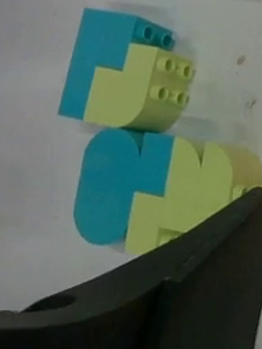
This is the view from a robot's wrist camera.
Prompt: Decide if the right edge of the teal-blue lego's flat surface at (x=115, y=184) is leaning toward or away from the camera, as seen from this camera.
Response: Toward the camera.

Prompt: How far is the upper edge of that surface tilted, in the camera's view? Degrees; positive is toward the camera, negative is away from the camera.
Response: -1

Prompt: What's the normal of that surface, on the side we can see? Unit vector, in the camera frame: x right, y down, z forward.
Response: (-0.66, -0.03, -0.75)

